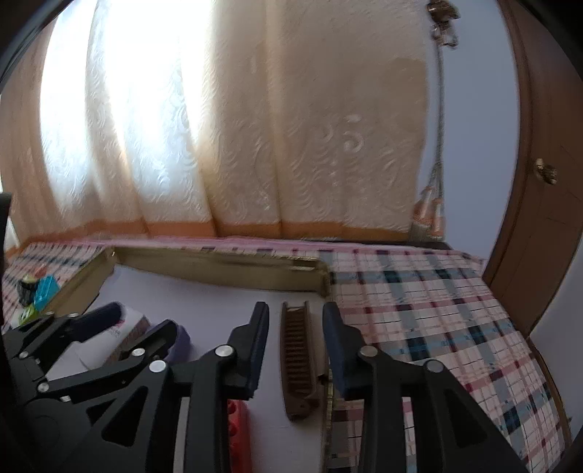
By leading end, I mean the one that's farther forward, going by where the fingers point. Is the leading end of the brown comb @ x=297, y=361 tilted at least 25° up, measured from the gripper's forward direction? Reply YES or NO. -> NO
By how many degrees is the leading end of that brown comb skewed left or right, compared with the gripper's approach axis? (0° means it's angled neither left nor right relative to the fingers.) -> left by 3°
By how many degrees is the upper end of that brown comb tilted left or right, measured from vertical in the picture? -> left by 5°
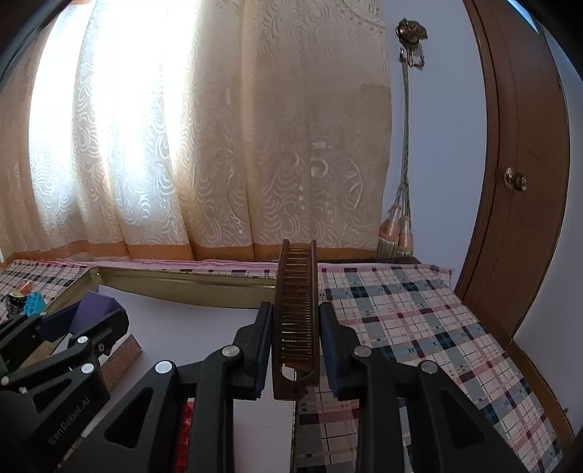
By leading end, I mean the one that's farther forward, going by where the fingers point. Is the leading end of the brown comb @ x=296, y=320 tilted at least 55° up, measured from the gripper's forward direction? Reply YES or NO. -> NO
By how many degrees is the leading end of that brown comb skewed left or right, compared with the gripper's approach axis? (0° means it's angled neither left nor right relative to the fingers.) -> right by 2°
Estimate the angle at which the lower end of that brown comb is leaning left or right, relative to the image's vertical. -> left by 2°
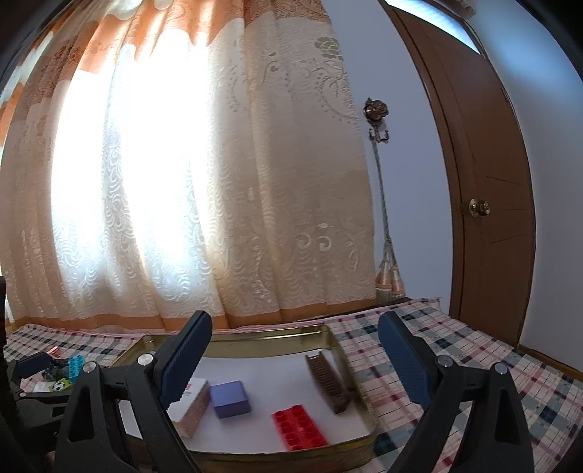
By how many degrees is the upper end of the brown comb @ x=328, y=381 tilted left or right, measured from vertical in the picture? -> left by 30°
